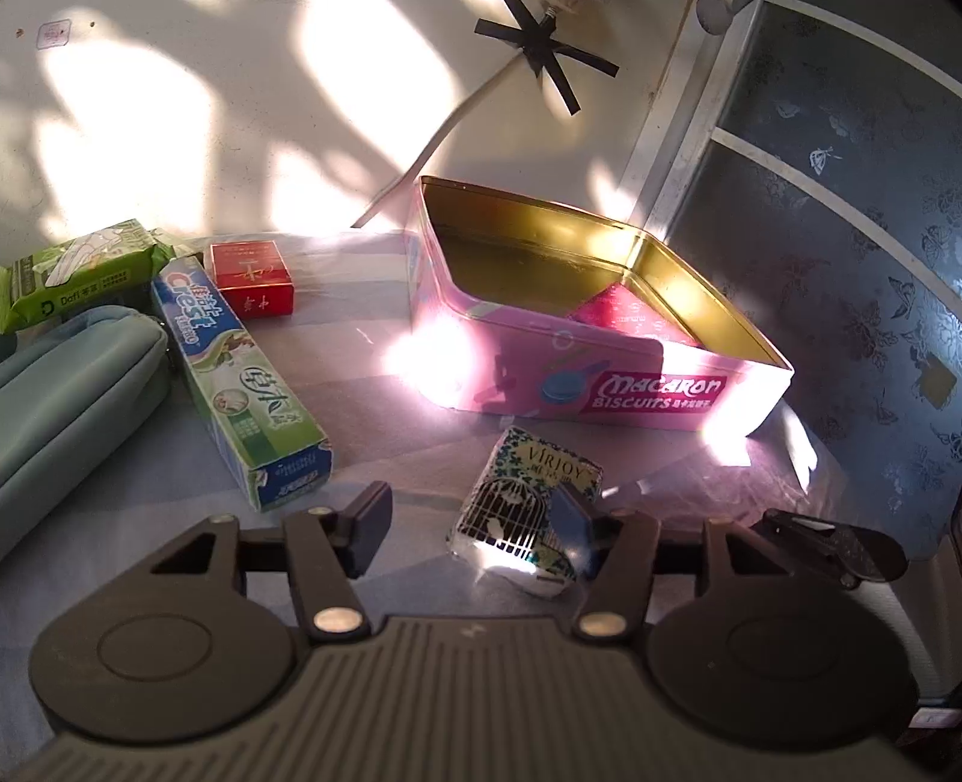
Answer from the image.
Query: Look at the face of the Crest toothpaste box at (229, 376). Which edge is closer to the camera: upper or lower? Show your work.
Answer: Normal (right, down, forward): [0.27, -0.75, -0.60]
Result: the lower edge
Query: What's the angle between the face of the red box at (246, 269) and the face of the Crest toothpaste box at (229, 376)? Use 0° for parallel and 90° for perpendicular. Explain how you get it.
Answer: Normal (right, down, forward): [0.28, -0.78, -0.56]
Other normal: [0.27, -0.75, -0.60]
Result: 3°
